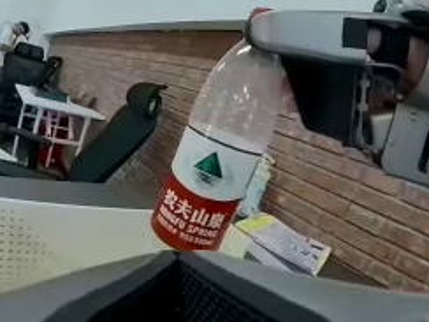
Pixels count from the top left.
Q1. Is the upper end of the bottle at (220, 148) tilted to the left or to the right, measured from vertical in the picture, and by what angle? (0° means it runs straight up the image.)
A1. right by 24°

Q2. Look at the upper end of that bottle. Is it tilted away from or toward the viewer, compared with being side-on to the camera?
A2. toward

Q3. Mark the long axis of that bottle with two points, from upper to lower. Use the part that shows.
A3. (262, 48) and (174, 247)

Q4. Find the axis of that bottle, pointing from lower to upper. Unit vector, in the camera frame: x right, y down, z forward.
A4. x=0.40, y=-0.90, z=-0.18

